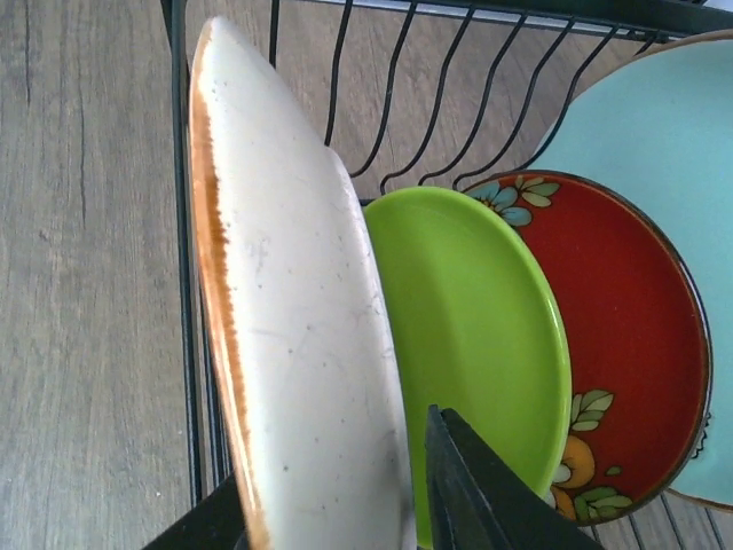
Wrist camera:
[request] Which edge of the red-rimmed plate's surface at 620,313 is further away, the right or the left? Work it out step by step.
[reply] Normal (right, down, forward): x=-0.88, y=0.09, z=-0.46
Result: left
